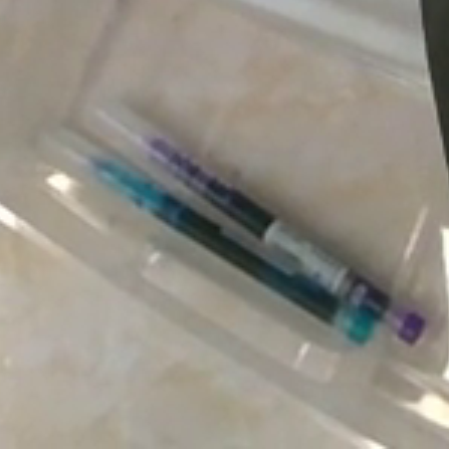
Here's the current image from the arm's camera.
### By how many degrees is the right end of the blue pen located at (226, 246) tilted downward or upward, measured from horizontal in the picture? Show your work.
Ends: right (371, 335); left (89, 161)
Result: downward by 32°

